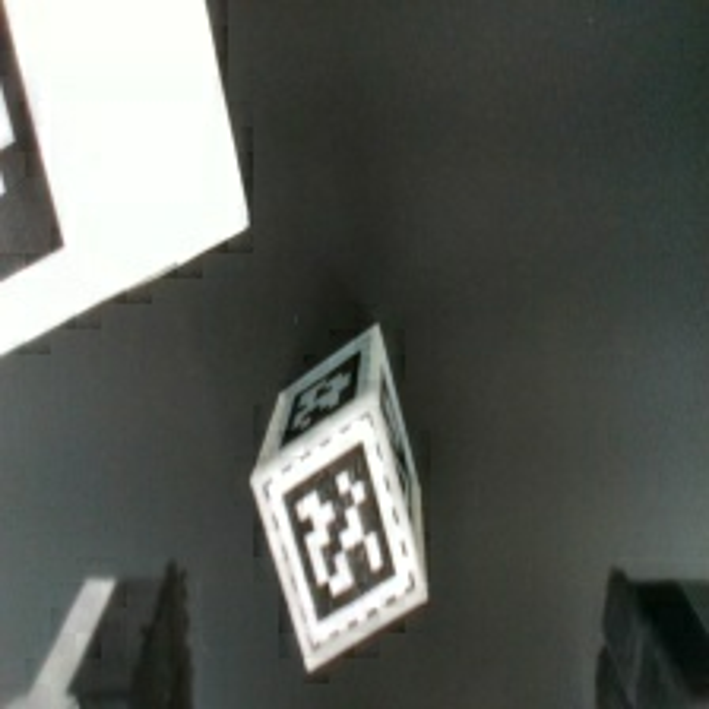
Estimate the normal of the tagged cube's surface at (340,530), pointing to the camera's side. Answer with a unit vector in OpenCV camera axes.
[-0.06, 0.30, -0.95]
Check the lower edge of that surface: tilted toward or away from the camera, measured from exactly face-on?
away from the camera
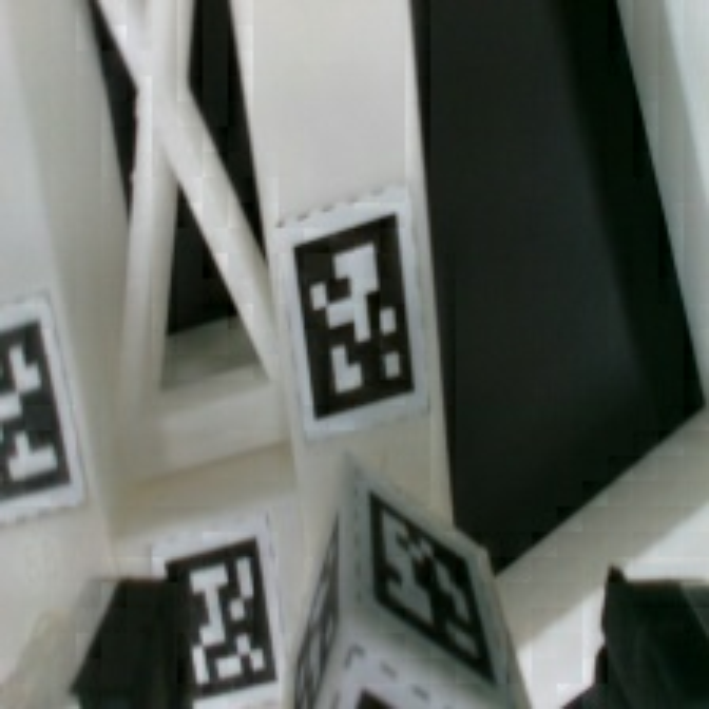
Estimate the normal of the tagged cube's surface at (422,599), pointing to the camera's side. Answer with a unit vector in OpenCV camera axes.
[0.40, -0.87, -0.29]
